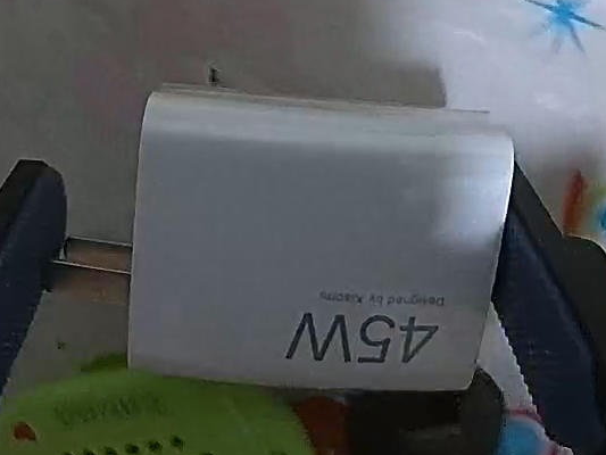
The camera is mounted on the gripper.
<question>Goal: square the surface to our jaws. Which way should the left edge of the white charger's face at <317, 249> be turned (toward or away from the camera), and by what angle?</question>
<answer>Turn it toward the camera by 2°.</answer>
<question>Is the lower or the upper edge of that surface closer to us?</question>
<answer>Upper.</answer>
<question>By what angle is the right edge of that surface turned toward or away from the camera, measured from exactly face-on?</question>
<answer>Away by 3°.</answer>
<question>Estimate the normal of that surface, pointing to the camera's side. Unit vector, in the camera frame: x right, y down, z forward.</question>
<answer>(0.02, 0.17, -0.99)</answer>
